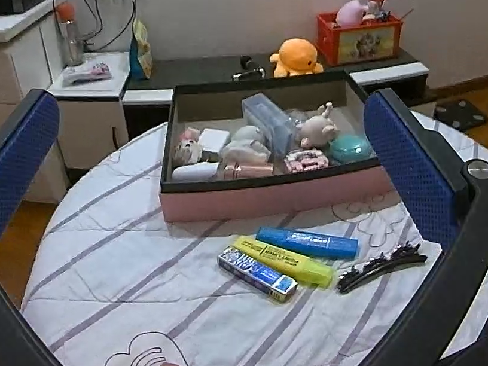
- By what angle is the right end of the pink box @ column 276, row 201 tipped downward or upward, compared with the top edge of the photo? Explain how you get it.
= Ends: right column 390, row 178; left column 160, row 209
Result: Up by 8 degrees.
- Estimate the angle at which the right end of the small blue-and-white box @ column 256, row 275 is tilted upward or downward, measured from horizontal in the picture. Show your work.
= Ends: right column 292, row 294; left column 220, row 253
Result: Down by 30 degrees.
